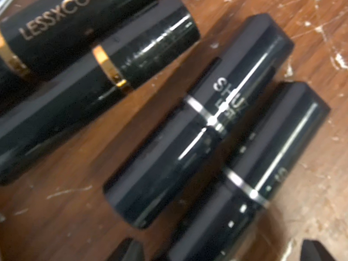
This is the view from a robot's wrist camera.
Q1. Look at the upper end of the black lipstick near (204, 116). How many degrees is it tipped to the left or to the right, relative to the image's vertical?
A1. right by 39°

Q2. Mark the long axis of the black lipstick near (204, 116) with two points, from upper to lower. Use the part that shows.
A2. (279, 25) and (122, 217)

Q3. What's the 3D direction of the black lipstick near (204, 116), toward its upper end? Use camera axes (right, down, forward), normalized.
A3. [0.66, -0.74, -0.08]

